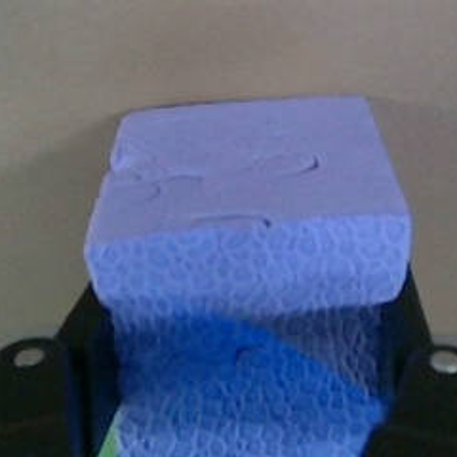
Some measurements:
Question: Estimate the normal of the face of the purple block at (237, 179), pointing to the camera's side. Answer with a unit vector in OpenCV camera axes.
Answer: x=-0.10, y=-0.85, z=-0.52

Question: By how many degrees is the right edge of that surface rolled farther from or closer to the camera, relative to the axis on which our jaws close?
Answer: 2 deg closer

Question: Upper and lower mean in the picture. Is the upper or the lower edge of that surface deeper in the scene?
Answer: upper

